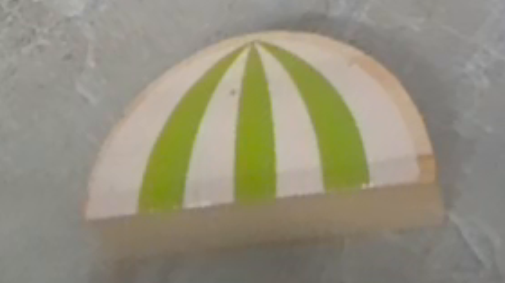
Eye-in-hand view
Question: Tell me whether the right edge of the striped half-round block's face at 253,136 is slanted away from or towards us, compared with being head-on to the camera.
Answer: Towards

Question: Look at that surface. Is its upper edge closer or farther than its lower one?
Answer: Farther

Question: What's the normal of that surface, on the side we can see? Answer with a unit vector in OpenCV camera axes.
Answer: (-0.22, -0.42, -0.88)

